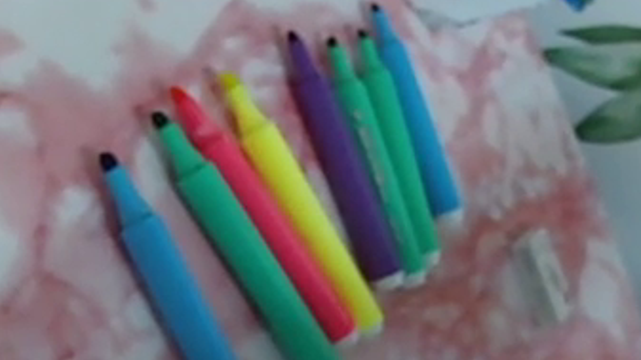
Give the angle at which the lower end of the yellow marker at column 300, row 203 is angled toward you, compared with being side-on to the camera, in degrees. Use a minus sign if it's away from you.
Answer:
-8
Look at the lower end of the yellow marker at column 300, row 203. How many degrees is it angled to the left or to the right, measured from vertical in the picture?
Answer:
To the right by 31 degrees
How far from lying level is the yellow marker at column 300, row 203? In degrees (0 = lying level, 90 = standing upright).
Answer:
3 degrees
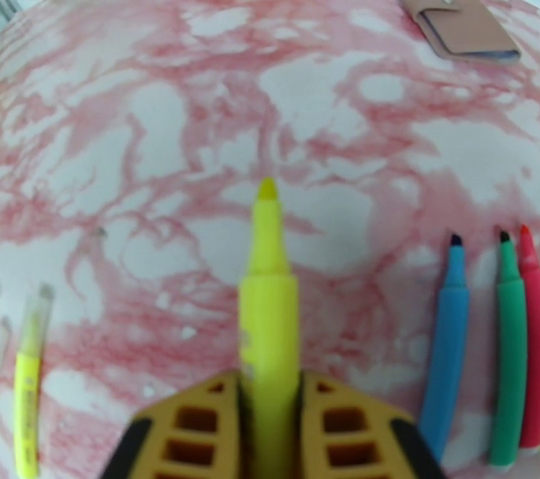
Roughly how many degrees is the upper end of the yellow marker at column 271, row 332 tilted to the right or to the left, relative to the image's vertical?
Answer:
To the left by 1 degree
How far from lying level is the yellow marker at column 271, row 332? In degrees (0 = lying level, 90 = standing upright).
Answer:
4 degrees
